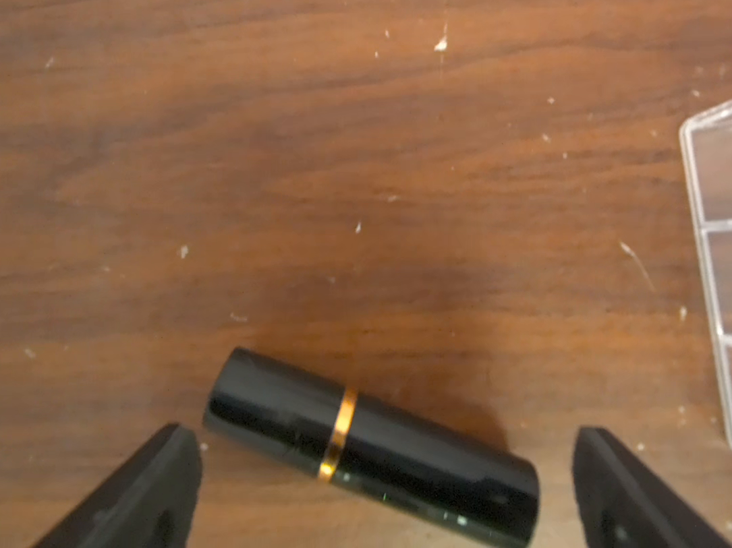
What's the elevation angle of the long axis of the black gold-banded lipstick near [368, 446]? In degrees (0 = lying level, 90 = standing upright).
0°
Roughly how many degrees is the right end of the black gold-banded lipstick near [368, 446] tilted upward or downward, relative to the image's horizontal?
23° downward
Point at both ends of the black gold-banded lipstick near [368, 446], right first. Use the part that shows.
[536, 518] and [216, 380]
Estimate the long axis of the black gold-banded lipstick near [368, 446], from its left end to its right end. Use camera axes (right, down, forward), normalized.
x=0.93, y=0.37, z=0.03
